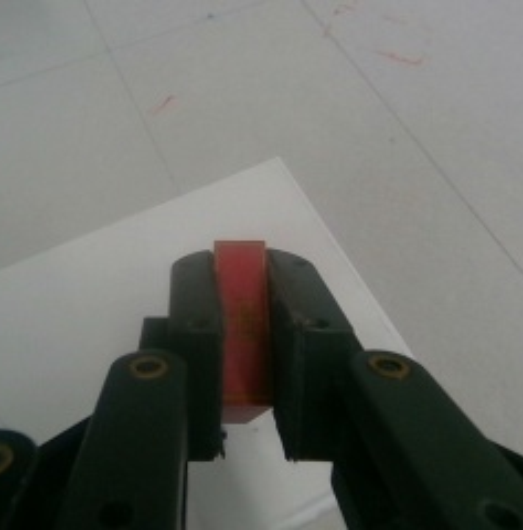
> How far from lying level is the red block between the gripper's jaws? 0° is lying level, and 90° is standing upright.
3°
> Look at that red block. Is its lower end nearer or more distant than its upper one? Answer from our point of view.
nearer
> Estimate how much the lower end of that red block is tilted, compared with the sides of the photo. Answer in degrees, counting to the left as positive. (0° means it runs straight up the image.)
-3
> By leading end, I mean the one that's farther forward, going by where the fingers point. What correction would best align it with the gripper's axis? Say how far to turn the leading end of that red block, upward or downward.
turn it 43° downward
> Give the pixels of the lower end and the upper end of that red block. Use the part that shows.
249,420 and 240,241
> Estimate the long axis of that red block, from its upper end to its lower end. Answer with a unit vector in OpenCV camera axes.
[0.06, 0.88, -0.47]
